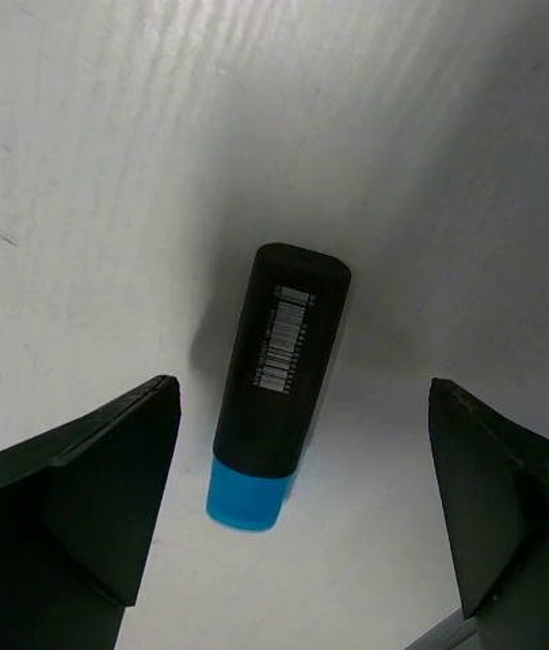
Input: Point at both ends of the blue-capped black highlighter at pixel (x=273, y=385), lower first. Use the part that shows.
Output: (x=239, y=529) and (x=305, y=249)
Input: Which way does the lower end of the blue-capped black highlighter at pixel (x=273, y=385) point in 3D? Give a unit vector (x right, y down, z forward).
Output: x=-0.18, y=0.82, z=0.54
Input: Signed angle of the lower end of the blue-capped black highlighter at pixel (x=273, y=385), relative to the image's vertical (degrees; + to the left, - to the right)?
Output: 13
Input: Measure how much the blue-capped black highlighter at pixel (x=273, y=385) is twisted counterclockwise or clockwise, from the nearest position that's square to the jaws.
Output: 14 degrees CW
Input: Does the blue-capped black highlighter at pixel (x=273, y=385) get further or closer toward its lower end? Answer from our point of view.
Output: further
